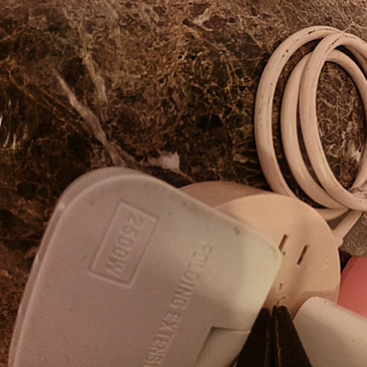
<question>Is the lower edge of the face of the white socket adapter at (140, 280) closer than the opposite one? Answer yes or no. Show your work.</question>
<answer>Normal (right, down, forward): (0.38, 0.18, -0.91)
Result: no</answer>
